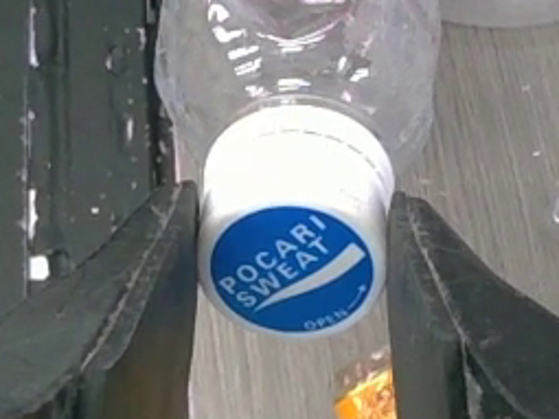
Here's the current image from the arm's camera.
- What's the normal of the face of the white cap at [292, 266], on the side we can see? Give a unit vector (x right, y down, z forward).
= (-0.01, 0.58, -0.81)
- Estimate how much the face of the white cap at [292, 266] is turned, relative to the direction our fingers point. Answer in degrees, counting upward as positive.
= 21
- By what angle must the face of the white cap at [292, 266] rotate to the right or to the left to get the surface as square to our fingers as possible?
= turn it left by 1°
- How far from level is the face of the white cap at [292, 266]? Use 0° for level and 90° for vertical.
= 54°
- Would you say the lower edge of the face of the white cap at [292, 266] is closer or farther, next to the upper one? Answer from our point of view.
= farther
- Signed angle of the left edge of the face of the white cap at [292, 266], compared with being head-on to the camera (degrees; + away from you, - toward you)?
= 0
